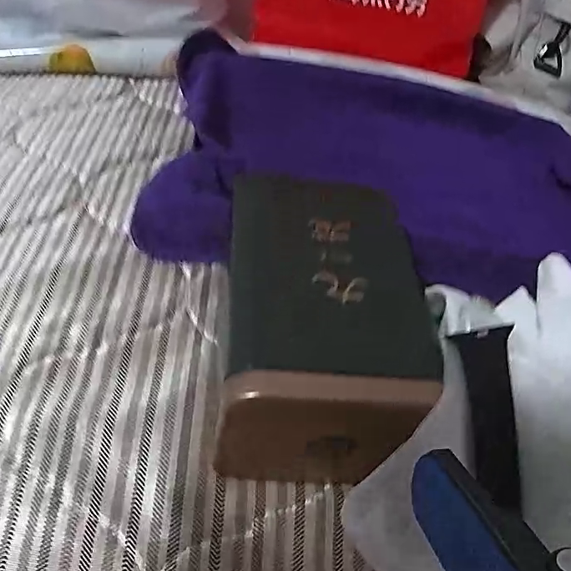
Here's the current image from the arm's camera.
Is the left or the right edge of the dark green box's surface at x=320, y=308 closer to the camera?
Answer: the left edge
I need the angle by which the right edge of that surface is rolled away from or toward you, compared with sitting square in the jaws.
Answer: 2° away from me
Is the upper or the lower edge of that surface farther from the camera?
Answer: the upper edge
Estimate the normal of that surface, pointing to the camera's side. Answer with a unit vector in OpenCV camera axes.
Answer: [0.16, -0.68, -0.71]
